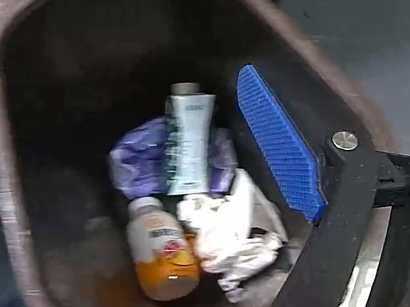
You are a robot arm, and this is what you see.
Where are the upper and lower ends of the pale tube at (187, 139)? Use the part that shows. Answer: (187, 82) and (186, 195)
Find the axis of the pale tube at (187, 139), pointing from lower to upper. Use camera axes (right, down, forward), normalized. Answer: [-0.01, -0.97, -0.23]
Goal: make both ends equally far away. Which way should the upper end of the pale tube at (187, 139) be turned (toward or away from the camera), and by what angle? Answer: Turn it 11 deg away from the camera.
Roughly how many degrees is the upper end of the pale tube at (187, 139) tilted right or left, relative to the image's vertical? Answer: 0 deg.
